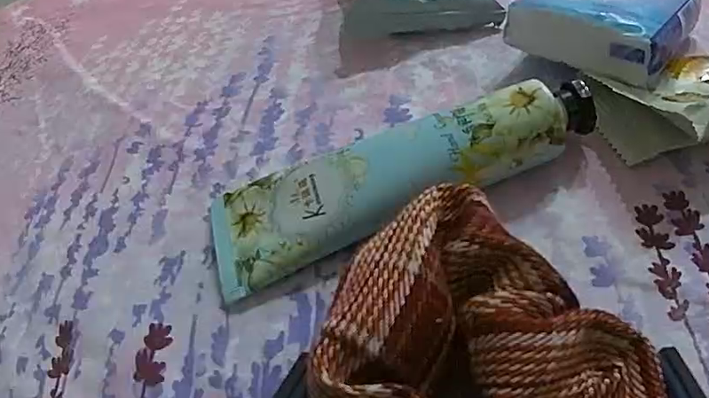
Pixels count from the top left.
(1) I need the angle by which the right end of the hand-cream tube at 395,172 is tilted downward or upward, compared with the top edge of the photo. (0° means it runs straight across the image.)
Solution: 23° upward
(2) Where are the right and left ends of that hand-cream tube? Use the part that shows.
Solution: 591,94 and 203,259
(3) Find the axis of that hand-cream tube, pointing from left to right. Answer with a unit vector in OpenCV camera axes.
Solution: x=0.91, y=-0.39, z=-0.11
